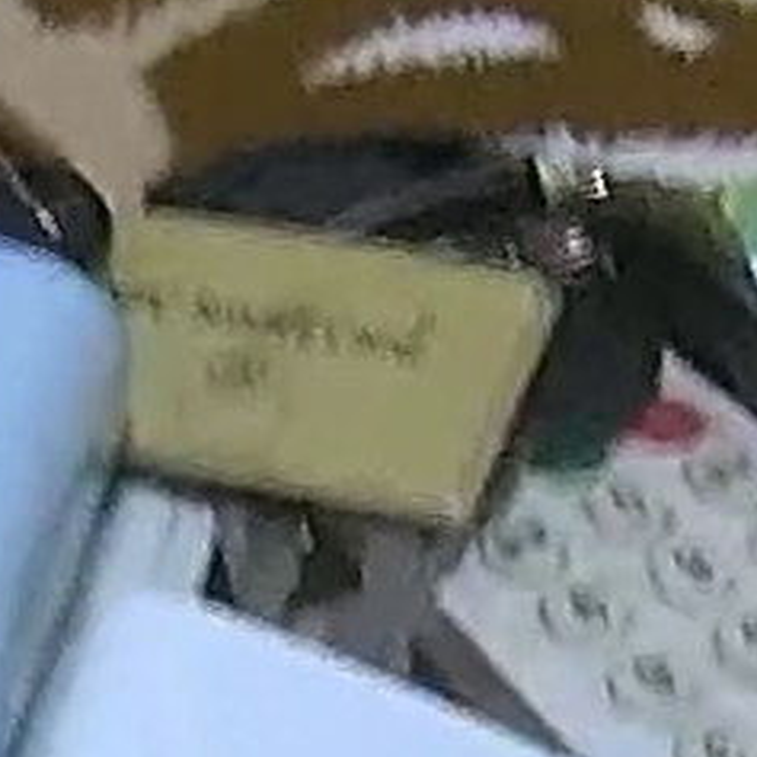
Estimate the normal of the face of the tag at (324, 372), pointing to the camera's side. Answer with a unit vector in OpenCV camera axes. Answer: (-0.10, -0.62, -0.78)
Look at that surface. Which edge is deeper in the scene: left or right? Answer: left
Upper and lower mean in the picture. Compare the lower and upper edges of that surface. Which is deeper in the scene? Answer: upper
